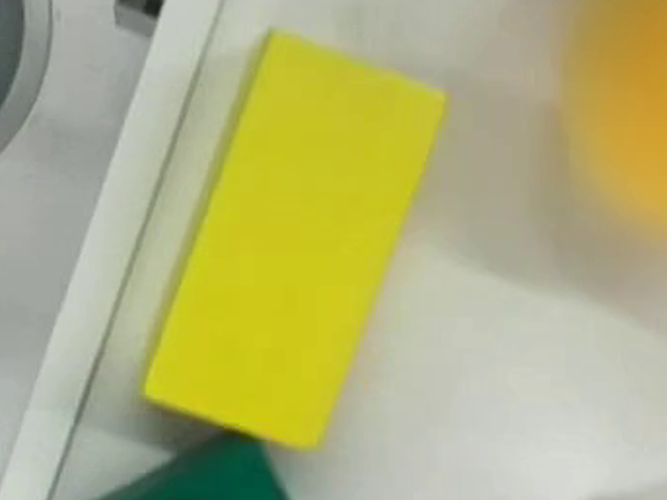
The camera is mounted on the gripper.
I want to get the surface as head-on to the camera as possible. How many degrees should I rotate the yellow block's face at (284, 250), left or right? turn it left by 9 deg
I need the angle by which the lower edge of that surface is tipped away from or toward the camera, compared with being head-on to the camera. toward by 1 deg
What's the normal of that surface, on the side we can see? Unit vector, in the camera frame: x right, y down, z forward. (0.19, -0.02, -0.98)
